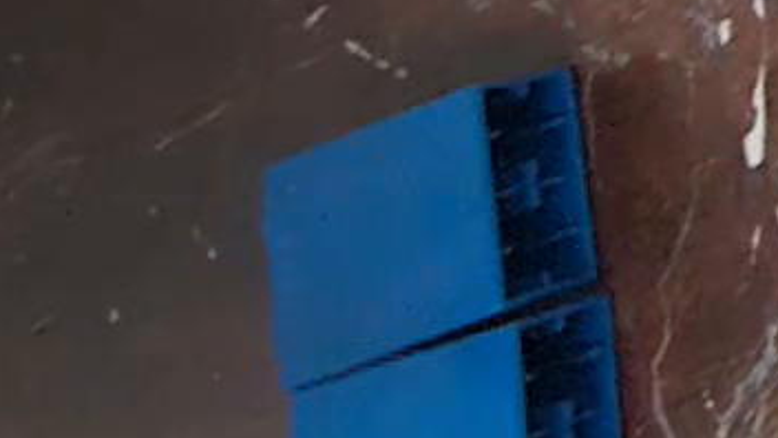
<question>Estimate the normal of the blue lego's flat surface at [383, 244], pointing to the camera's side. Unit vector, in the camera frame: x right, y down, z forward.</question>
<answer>x=-0.77, y=0.12, z=-0.63</answer>
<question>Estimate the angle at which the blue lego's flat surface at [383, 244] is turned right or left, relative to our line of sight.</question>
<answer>51 degrees left.</answer>
